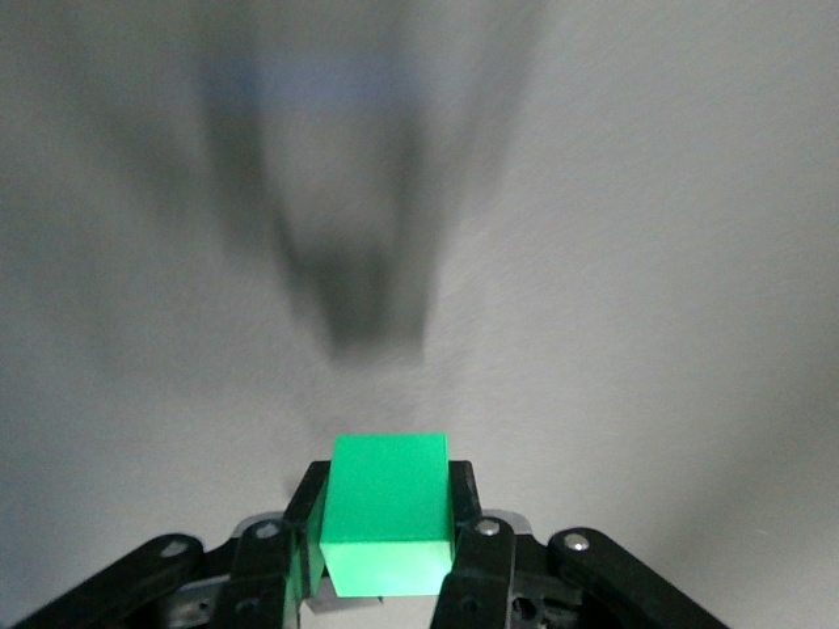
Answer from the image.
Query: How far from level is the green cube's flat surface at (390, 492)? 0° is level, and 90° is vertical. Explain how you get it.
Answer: Normal (right, down, forward): [-0.02, -0.78, -0.62]
Up: [0.04, 0.60, -0.80]
Result: 88 degrees.
